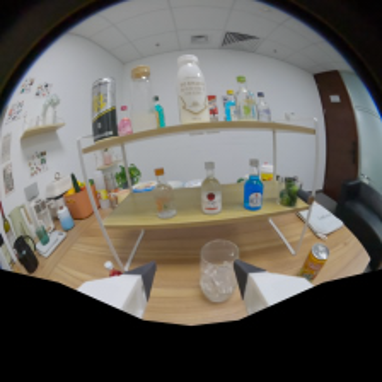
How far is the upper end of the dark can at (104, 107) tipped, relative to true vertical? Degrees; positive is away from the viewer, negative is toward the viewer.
0

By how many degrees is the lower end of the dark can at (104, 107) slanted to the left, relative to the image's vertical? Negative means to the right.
-1

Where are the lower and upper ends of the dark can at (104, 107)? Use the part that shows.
(106, 137) and (104, 78)

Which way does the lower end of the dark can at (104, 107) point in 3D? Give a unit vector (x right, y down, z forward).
(0.10, 0.94, 0.34)

